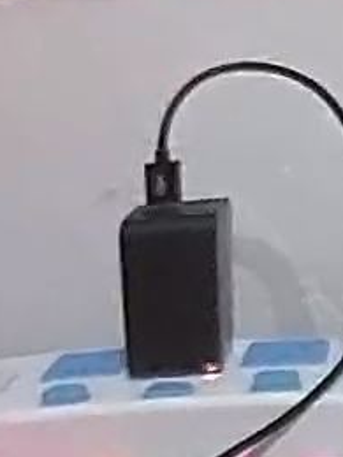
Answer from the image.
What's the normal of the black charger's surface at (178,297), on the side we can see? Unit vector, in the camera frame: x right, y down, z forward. (-0.13, 0.22, -0.97)
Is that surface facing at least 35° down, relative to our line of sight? No.
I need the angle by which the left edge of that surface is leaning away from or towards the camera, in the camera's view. 7° away.
